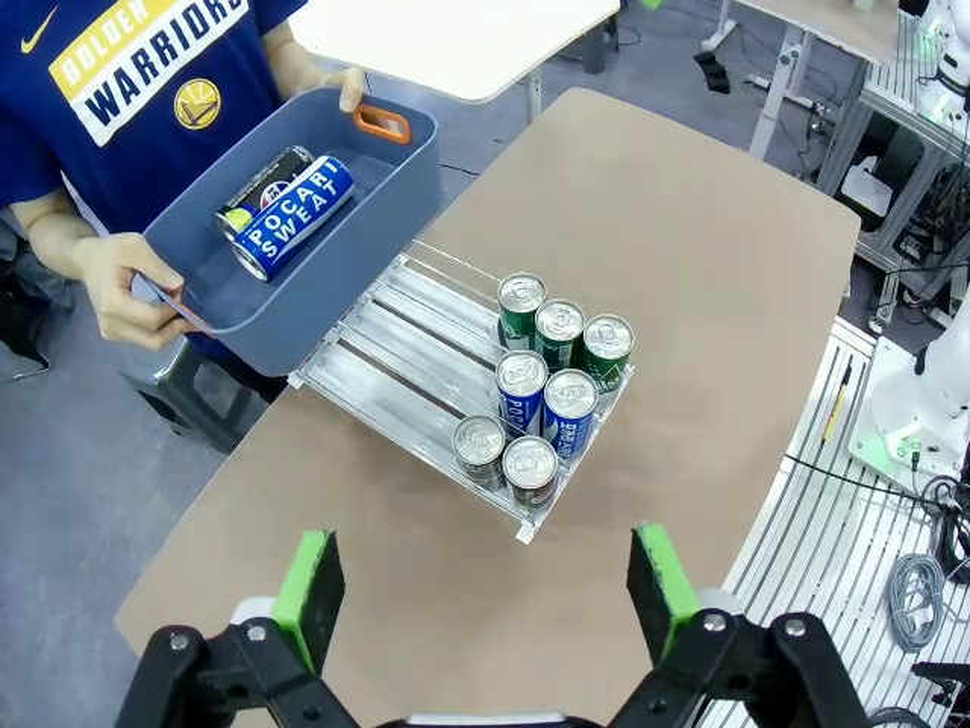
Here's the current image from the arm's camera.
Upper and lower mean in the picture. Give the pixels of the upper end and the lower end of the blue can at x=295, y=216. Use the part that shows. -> x=344, y=165 and x=247, y=269
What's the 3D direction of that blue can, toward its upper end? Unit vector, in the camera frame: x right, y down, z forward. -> x=0.56, y=-0.78, z=0.28
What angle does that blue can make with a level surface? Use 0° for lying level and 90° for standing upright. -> 3°.
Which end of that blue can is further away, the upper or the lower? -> Upper.
